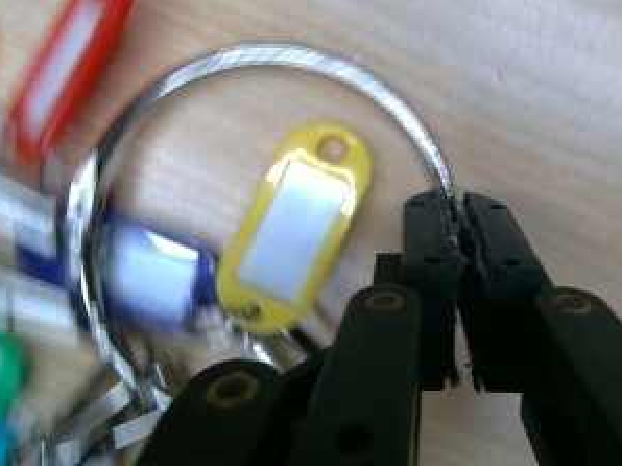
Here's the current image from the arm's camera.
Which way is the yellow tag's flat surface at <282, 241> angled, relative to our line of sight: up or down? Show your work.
Normal (right, down, forward): [-0.18, 0.15, -0.97]
Result: down

